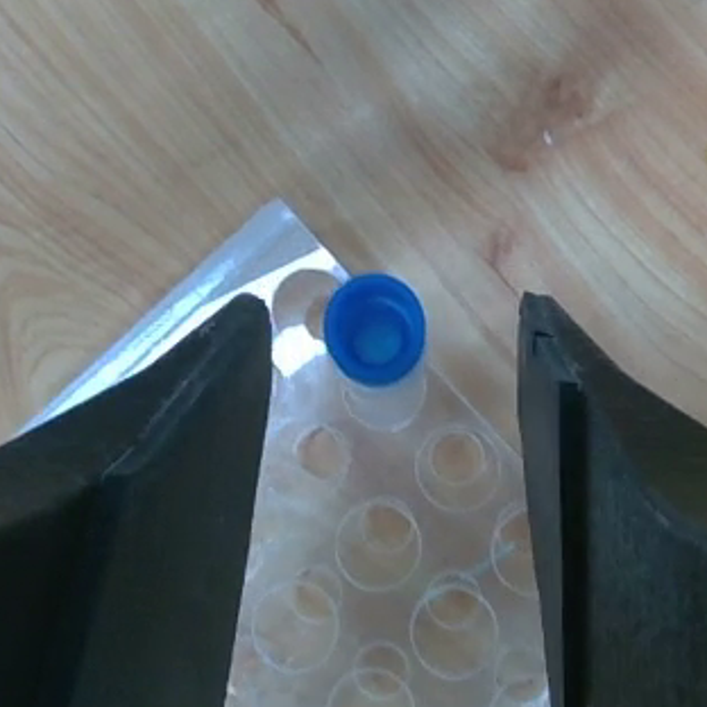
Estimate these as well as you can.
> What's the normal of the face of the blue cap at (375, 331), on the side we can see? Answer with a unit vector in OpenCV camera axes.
(-0.03, 0.03, -1.00)
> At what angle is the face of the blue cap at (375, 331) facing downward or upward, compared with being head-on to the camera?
0 degrees.
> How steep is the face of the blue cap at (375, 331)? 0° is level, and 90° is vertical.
6 degrees.
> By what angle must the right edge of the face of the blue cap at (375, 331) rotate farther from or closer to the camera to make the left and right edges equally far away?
0 degrees.
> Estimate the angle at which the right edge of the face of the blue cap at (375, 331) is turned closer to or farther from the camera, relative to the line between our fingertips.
Farther from the camera by 3 degrees.
